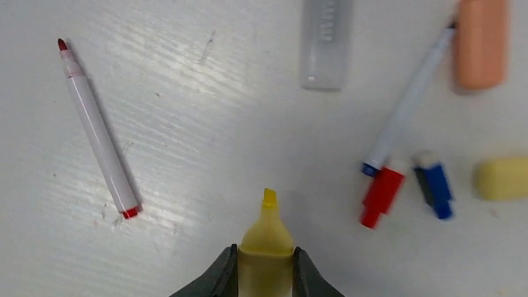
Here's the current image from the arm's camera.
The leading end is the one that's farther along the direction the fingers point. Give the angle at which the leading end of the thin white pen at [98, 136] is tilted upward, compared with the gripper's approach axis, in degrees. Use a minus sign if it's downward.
56
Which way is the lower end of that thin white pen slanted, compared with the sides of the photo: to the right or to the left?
to the right
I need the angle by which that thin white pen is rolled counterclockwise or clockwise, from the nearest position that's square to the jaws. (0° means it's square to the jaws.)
19° counterclockwise
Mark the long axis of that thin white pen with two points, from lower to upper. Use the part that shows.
[131, 217] and [59, 39]
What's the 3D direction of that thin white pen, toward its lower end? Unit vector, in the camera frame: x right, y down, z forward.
[0.27, 0.96, 0.08]
